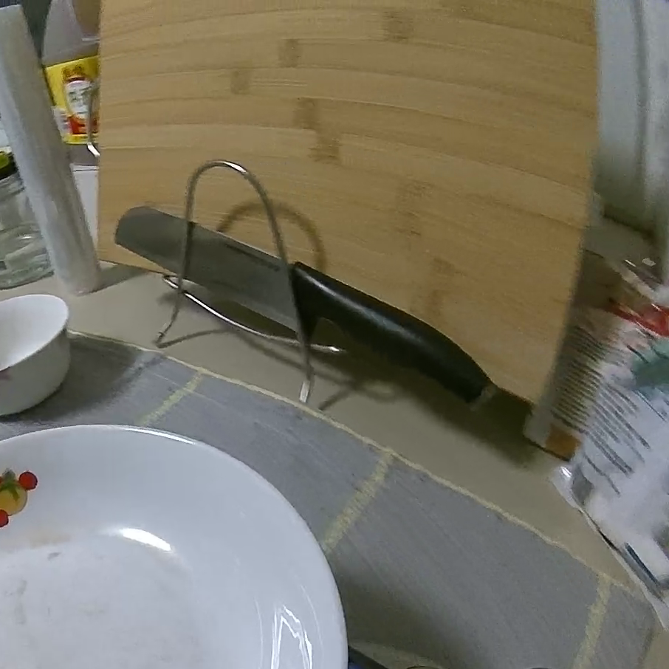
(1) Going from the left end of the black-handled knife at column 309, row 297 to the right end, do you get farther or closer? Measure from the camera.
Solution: closer
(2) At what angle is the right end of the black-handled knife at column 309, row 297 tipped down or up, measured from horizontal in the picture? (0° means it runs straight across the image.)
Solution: 23° down
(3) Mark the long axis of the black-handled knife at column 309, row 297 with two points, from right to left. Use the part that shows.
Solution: column 492, row 386 and column 115, row 230
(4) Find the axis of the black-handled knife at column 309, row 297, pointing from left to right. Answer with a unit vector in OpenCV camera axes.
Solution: x=0.81, y=0.36, z=-0.47
